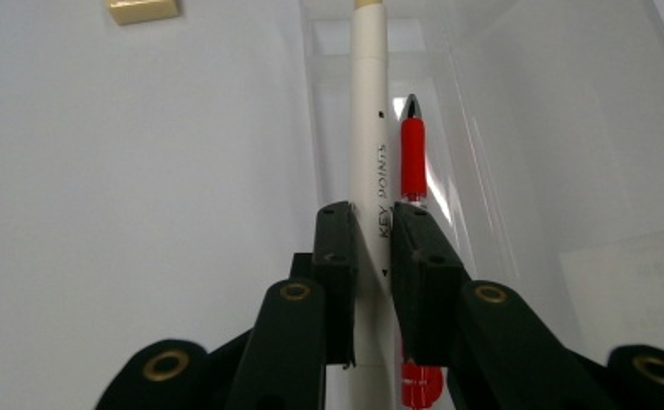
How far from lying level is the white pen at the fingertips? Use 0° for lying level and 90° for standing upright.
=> 5°.
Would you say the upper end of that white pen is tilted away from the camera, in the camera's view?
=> Yes.
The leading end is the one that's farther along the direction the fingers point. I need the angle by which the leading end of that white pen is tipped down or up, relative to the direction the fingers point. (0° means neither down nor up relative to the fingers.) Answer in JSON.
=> {"direction": "up", "degrees": 61}
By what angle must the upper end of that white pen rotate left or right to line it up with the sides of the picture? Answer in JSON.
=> {"turn": "right", "degrees": 1}
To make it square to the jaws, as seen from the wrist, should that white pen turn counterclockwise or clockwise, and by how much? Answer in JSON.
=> {"turn": "none", "degrees": 0}
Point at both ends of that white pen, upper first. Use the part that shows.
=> (x=367, y=0) and (x=375, y=409)
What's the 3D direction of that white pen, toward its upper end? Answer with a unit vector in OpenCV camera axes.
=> [0.00, -0.98, 0.21]
